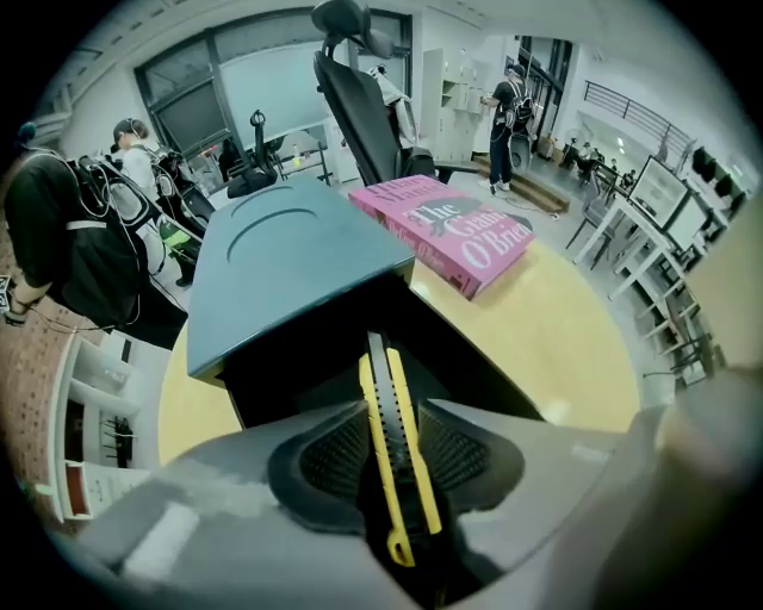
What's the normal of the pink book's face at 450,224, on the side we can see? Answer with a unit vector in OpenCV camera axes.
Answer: [-0.02, -0.55, -0.83]
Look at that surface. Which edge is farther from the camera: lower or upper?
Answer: The upper edge
